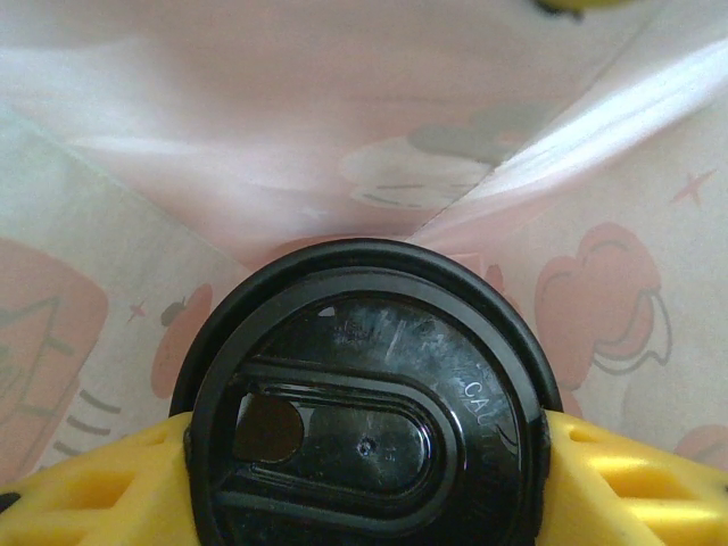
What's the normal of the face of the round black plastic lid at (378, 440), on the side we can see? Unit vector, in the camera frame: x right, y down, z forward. x=0.01, y=-0.18, z=-0.98
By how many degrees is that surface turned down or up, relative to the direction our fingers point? up by 36 degrees
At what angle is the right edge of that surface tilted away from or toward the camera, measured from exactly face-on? away from the camera by 3 degrees
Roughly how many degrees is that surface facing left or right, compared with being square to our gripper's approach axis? right by 2 degrees
